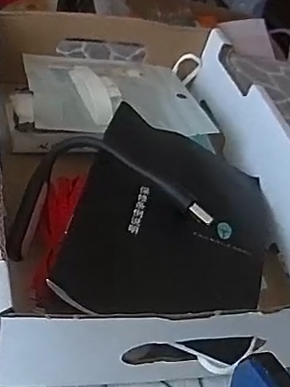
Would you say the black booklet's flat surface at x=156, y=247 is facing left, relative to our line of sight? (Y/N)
N

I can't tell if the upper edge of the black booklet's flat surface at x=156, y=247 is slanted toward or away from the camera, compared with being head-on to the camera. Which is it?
Away.

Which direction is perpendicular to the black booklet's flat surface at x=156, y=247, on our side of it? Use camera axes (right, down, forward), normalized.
(0.32, -0.66, -0.69)

